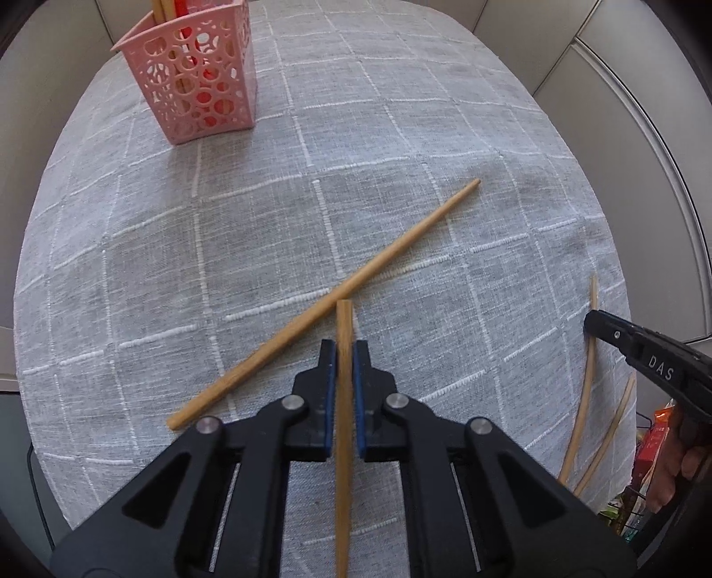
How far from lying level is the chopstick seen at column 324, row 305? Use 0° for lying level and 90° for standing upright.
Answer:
0°
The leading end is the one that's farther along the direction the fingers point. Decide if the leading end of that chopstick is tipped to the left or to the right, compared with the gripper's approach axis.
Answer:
right
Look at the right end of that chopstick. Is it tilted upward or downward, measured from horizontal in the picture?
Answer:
up
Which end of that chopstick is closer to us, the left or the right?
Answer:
the left end
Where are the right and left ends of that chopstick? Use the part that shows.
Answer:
column 480, row 180 and column 169, row 428
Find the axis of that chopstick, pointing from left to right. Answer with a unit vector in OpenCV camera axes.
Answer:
x=0.75, y=-0.61, z=0.26
